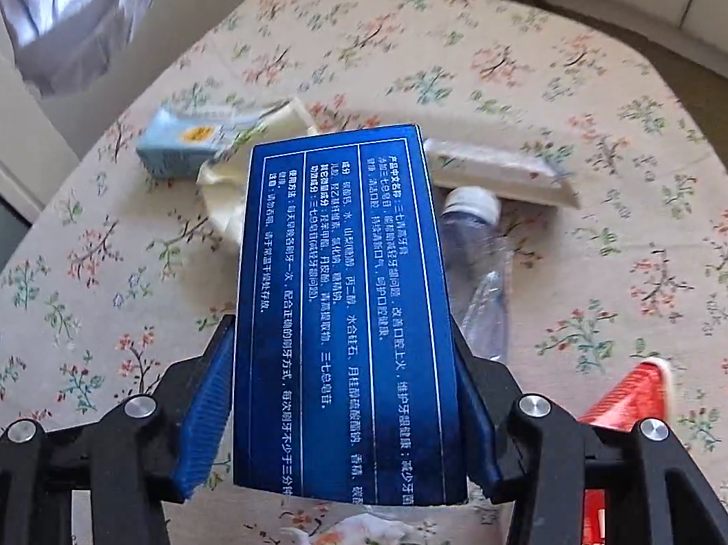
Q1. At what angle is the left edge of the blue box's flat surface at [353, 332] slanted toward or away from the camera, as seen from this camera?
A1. Away by 7 deg.

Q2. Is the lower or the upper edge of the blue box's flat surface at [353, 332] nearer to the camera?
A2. Lower.

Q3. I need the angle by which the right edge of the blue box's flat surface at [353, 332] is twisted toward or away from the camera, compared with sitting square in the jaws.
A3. Toward by 8 deg.

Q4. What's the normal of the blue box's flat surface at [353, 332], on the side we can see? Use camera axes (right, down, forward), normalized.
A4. [-0.09, -0.44, -0.89]

